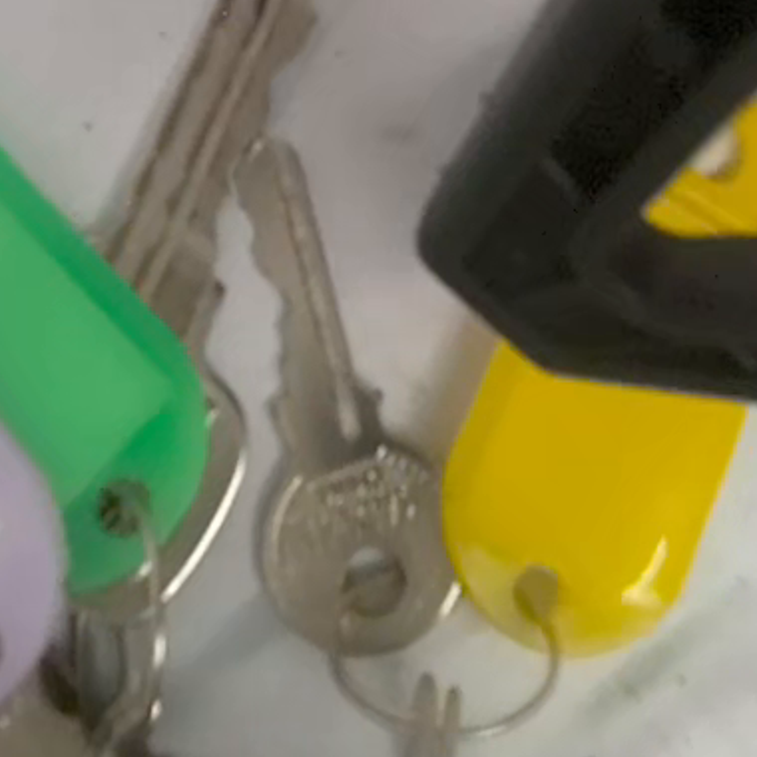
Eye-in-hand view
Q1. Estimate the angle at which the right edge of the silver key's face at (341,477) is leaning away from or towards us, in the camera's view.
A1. 3° away from us

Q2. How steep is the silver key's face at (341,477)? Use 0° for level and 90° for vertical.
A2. 3°

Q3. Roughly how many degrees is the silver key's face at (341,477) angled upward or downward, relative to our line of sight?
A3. 0°

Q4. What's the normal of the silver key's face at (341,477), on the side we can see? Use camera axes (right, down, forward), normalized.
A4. (0.09, -0.06, -0.99)

